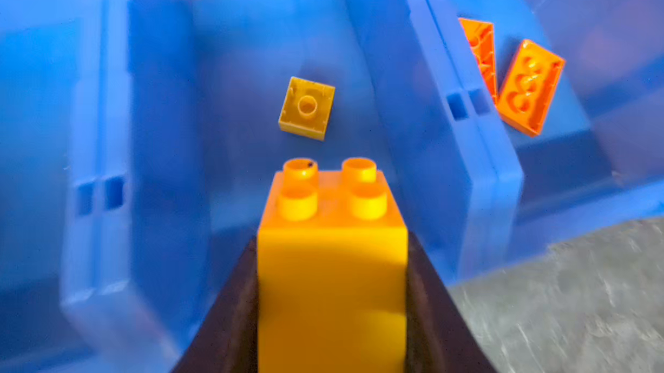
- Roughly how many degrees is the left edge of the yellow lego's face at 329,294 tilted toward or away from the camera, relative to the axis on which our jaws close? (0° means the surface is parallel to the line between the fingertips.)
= 3° toward
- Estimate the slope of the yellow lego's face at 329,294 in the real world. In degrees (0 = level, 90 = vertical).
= 31°
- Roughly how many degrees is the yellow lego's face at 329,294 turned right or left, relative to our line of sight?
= 4° right
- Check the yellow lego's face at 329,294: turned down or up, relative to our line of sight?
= down
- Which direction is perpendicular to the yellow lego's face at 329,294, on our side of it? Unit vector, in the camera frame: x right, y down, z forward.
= [0.06, 0.41, -0.91]
